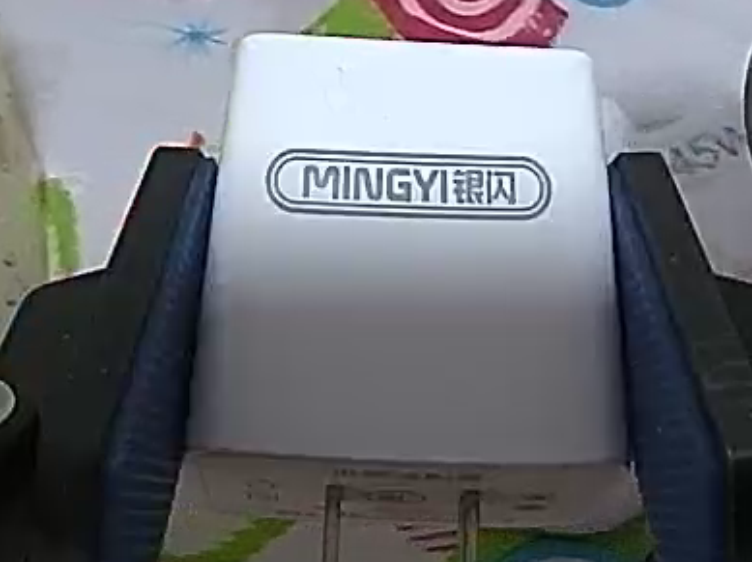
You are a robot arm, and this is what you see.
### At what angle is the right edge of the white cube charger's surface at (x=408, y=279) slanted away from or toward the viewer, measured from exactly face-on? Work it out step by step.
Normal (right, down, forward): [0.04, -0.34, -0.94]
Result: 4 deg away from the viewer

